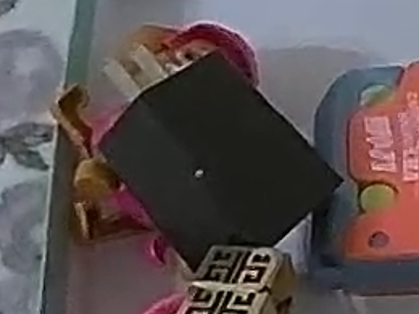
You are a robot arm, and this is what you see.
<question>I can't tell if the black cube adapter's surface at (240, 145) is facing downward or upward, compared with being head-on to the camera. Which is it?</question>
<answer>upward</answer>
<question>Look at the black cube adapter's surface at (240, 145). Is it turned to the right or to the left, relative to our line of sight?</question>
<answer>to the right</answer>
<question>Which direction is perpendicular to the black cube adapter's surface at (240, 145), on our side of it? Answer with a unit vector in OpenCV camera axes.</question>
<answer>[0.47, -0.54, -0.70]</answer>
